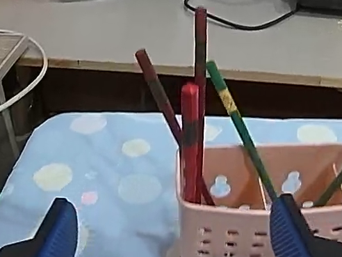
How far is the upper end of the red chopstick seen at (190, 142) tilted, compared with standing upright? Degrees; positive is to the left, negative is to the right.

1

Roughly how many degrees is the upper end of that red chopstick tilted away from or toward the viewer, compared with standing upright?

5 deg toward the viewer

